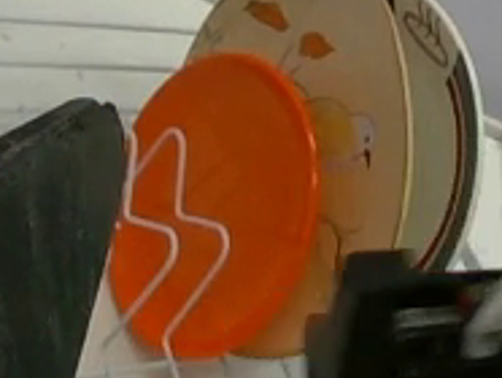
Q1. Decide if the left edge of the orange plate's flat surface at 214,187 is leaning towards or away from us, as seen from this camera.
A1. away

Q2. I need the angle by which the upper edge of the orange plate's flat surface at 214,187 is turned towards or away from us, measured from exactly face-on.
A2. 11° away

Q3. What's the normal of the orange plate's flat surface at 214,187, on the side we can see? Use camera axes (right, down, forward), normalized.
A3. x=-0.62, y=-0.14, z=-0.77

